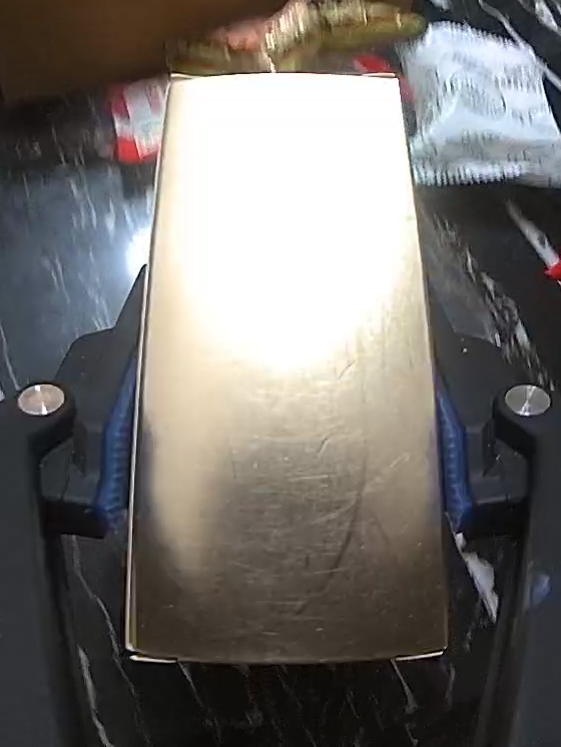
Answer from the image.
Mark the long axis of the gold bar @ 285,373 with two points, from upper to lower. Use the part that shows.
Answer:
282,74 and 287,666
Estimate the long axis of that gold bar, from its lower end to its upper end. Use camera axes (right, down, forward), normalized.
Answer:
(-0.01, -0.98, 0.19)
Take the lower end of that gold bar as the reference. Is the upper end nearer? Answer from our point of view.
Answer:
no
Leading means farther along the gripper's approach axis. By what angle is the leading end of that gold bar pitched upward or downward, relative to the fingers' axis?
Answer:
40 deg up
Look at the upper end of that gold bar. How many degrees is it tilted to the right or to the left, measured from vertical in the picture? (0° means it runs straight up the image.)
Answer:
1 deg left
